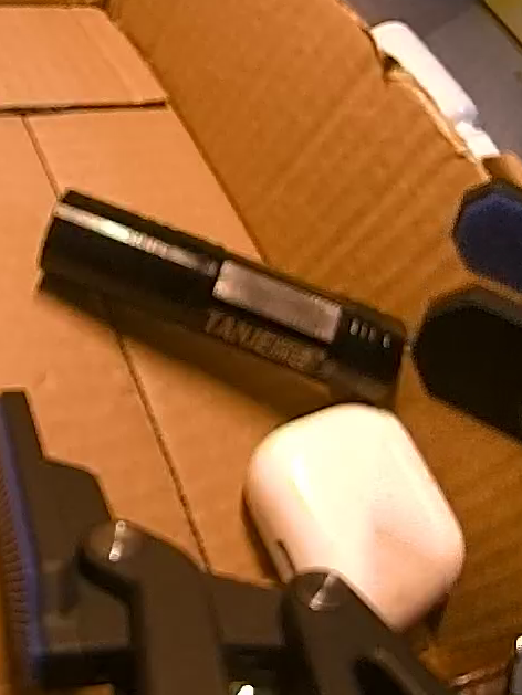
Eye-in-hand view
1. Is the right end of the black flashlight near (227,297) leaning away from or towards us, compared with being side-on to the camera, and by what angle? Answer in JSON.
{"direction": "away", "degrees": 7}
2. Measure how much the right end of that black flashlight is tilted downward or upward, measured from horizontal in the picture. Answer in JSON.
{"direction": "down", "degrees": 23}
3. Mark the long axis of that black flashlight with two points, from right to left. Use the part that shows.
(401,372) and (49,225)
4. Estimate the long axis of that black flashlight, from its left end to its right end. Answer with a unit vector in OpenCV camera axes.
(0.91, 0.38, 0.19)
